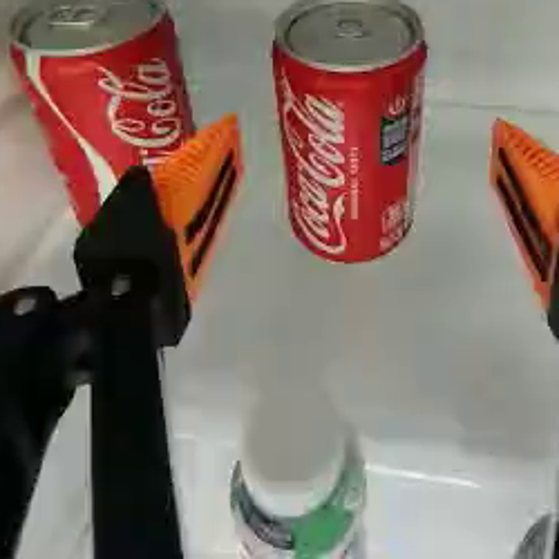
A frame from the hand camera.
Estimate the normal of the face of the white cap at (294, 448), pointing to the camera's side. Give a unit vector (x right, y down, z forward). [-0.04, -0.31, -0.95]
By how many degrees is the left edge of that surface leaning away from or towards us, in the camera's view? Away by 1 degree
